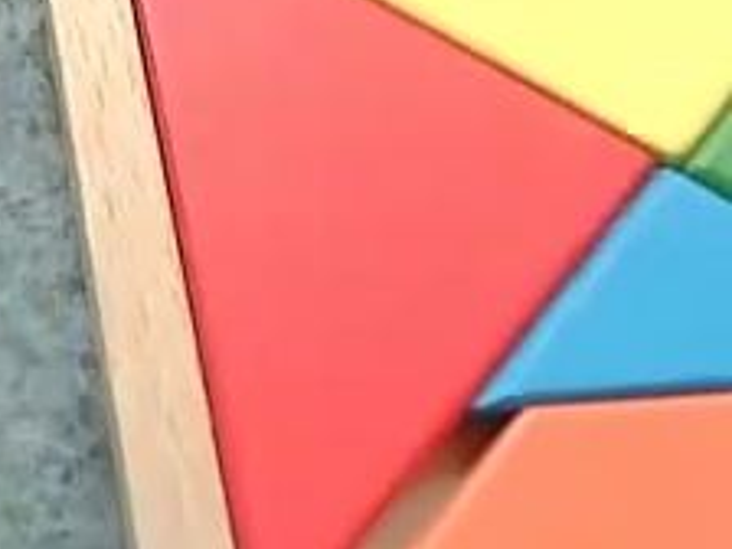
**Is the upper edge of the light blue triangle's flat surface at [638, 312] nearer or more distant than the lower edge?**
More distant.

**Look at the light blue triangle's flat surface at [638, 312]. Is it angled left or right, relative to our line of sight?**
Right.

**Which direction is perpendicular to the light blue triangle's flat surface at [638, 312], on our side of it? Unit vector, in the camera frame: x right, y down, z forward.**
x=0.19, y=-0.33, z=-0.92

